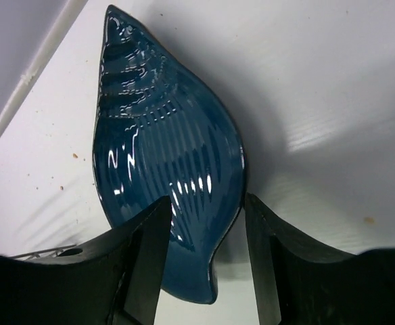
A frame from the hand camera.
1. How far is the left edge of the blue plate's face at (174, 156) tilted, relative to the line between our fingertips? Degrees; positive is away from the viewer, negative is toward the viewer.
32
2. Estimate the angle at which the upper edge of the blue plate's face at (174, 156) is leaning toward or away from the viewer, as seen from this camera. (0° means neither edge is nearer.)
7° toward
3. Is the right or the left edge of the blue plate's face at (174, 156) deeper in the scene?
left
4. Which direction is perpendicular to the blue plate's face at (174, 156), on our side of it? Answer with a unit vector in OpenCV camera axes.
x=-0.59, y=0.10, z=-0.80
